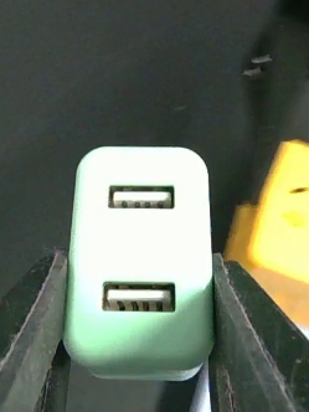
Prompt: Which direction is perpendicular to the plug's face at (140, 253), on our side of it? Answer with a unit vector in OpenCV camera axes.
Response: (0.00, -0.33, -0.94)

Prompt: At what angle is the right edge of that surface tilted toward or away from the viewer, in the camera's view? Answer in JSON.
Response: {"direction": "toward", "degrees": 2}

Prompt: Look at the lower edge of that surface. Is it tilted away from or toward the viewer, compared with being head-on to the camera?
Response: toward

